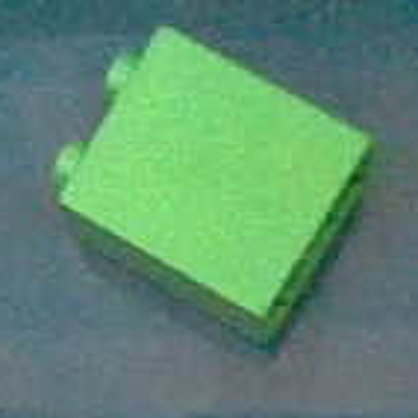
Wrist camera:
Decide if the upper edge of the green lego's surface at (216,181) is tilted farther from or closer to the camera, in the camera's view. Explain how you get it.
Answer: Normal (right, down, forward): x=-0.10, y=-0.39, z=-0.92
Result: Farther.
